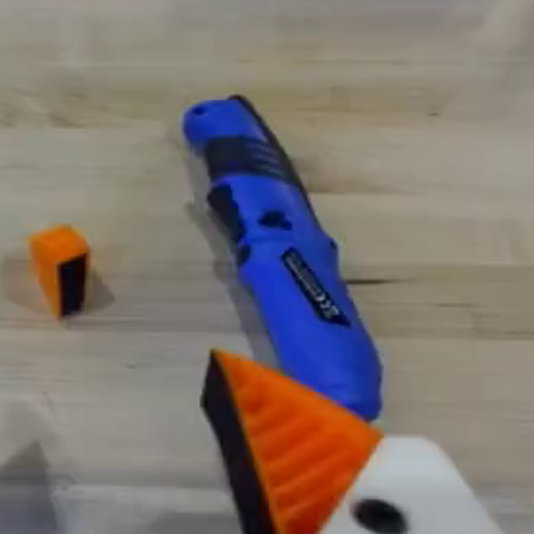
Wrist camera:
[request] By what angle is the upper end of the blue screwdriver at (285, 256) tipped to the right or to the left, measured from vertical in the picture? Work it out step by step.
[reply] Ends: upper (216, 94); lower (356, 424)
Result: 23 degrees left
